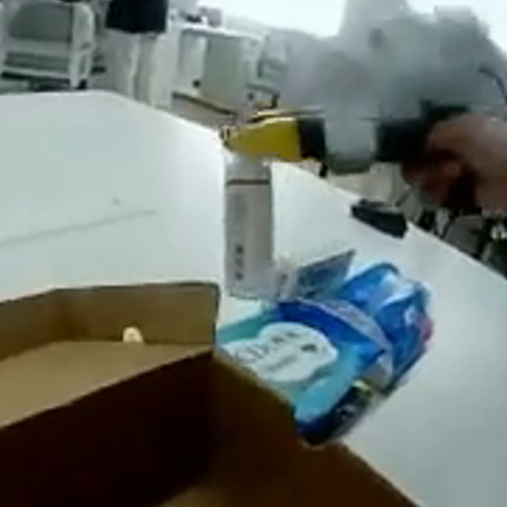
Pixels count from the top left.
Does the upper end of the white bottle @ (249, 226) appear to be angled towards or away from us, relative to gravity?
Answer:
away
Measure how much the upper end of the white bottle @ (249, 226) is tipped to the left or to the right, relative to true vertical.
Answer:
left by 16 degrees
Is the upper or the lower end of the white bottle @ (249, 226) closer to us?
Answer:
upper
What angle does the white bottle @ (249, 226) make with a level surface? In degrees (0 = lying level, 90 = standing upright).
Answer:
72 degrees
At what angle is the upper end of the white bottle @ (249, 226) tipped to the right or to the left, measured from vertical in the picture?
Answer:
left by 1 degree
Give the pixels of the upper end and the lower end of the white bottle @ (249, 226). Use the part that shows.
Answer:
(246, 154) and (249, 298)
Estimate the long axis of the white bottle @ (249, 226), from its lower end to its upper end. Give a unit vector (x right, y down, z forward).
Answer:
x=0.00, y=-0.97, z=-0.24
